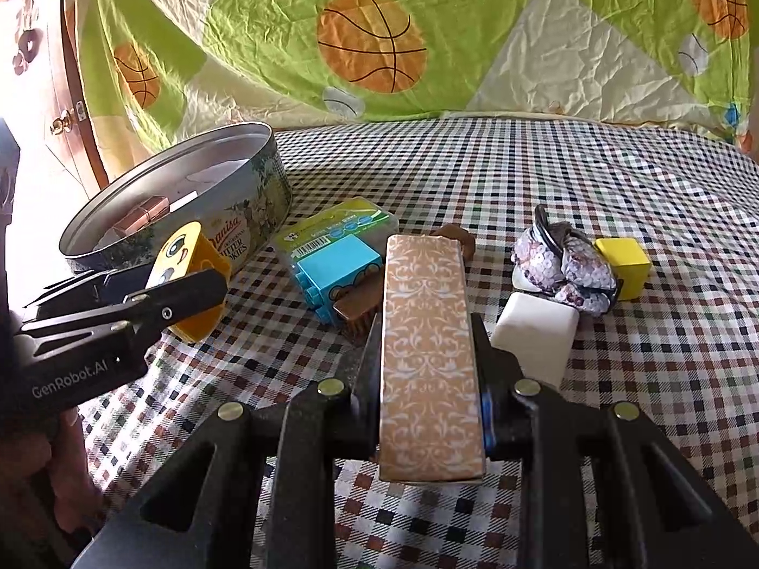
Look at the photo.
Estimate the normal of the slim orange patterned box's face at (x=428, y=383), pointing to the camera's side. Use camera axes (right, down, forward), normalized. (-0.08, -0.59, -0.80)
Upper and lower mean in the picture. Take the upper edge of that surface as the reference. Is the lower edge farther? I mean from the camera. Nope
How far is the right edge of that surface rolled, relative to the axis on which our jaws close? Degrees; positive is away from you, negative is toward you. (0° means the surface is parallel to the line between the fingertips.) 1
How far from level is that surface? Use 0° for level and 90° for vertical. 12 degrees
